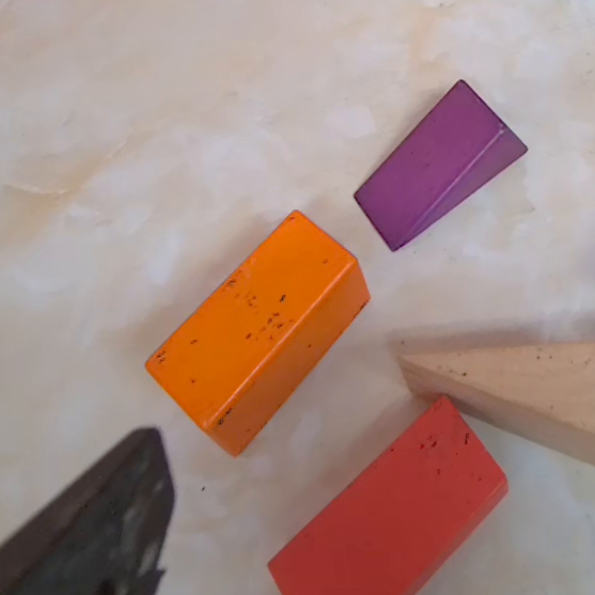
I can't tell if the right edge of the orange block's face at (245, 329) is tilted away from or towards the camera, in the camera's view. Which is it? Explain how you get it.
Normal (right, down, forward): [-0.23, -0.39, -0.89]
Result: towards the camera

